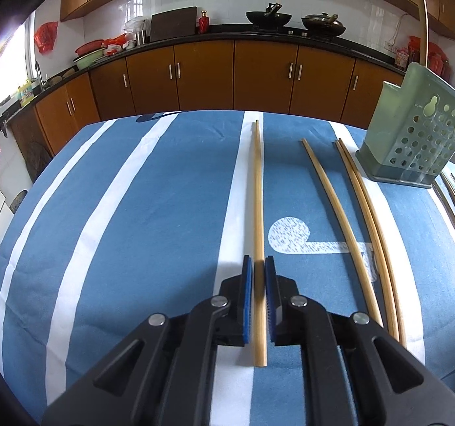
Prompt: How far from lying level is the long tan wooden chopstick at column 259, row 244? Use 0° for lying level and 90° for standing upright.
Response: 2 degrees

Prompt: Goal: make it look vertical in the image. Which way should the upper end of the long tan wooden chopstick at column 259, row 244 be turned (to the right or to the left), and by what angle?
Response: turn it 1 degree to the right

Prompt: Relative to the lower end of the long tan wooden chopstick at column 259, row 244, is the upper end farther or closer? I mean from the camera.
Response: farther

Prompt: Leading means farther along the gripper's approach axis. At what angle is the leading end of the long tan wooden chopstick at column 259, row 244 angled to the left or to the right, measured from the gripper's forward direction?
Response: 0 degrees

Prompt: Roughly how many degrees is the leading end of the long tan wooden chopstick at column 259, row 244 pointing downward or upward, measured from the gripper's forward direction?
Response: 34 degrees upward

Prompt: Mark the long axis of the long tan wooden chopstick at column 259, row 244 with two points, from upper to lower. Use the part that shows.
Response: column 257, row 120 and column 260, row 366

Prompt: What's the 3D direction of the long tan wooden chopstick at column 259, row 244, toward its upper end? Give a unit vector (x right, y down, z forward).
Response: (0.09, -0.75, 0.65)

